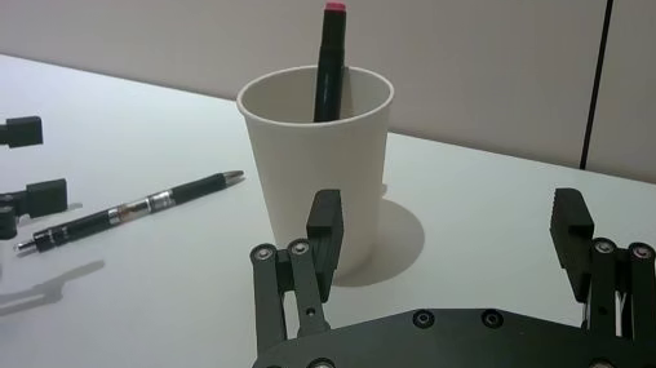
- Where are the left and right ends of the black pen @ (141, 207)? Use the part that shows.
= (15, 249) and (243, 173)
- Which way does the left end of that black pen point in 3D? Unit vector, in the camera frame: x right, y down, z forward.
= [-0.87, 0.32, -0.38]
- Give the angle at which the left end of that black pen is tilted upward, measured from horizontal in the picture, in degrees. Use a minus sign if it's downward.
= -18
